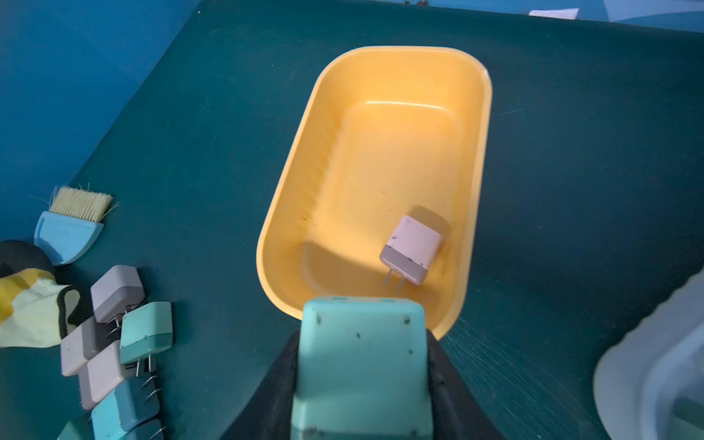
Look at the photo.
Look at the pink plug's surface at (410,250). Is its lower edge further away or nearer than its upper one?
Nearer
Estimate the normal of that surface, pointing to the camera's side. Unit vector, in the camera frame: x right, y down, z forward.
[-0.10, -0.36, -0.93]
